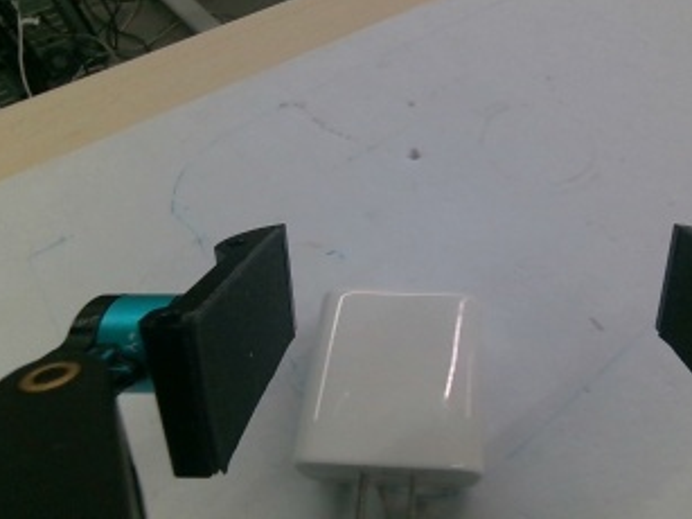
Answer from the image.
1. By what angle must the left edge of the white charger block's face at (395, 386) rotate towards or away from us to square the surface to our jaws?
turn it away from us by 2 degrees
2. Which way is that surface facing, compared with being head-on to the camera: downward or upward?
up
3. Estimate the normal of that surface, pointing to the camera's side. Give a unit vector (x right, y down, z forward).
(-0.11, -0.57, -0.81)
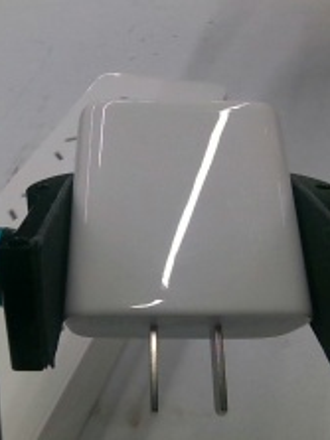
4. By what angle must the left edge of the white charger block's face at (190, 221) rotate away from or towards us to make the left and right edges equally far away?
turn it away from us by 6 degrees
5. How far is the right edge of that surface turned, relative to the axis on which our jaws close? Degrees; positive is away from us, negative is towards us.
-1
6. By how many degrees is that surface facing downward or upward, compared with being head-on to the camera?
up by 24 degrees
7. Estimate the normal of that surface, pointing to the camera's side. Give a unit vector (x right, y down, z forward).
(0.04, -0.41, -0.91)
